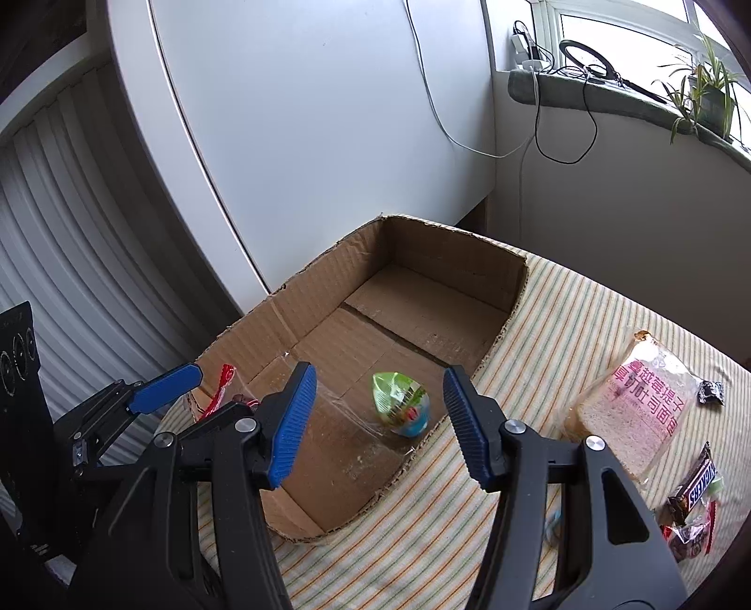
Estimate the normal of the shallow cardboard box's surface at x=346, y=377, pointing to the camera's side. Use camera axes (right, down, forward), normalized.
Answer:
x=-0.18, y=-0.68, z=-0.71
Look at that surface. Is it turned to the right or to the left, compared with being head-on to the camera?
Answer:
left
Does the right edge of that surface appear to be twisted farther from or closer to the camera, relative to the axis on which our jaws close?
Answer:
closer
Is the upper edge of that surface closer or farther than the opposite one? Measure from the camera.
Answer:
farther
